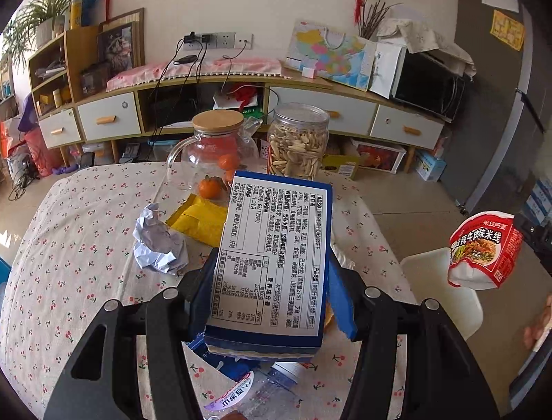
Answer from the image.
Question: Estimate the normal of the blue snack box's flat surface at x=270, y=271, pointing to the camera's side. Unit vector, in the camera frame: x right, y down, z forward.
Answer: [0.11, -0.33, -0.94]

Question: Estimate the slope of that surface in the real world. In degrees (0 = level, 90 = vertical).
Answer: 24 deg

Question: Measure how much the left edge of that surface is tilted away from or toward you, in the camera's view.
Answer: toward me by 5 deg

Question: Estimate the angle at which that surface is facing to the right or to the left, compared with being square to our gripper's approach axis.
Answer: to the right by 6 deg

